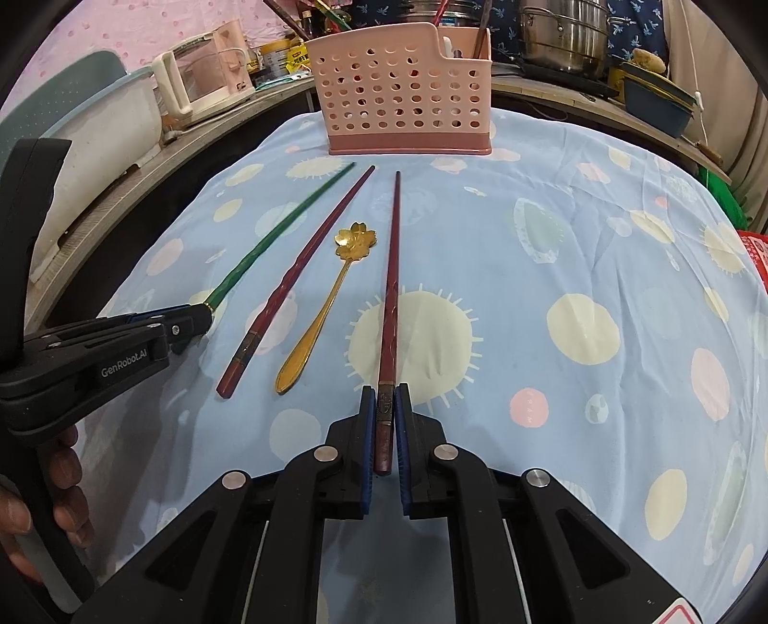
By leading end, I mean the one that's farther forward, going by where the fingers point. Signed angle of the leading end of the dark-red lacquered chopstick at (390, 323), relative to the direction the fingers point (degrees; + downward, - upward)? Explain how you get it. Ends: upper (398, 171); lower (381, 475)
Axis, lower to upper (right, down, forward): [0.06, -0.77, 0.63]
Fingers: [0.00, -0.22, 0.98]
Result: -38
